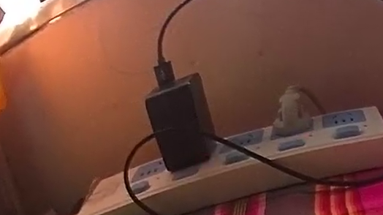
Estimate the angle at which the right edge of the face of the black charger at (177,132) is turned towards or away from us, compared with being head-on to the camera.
towards by 8 degrees
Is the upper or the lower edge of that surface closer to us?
upper
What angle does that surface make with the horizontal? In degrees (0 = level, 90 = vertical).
90 degrees
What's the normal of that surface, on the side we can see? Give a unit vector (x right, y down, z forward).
x=-0.11, y=0.25, z=-0.96
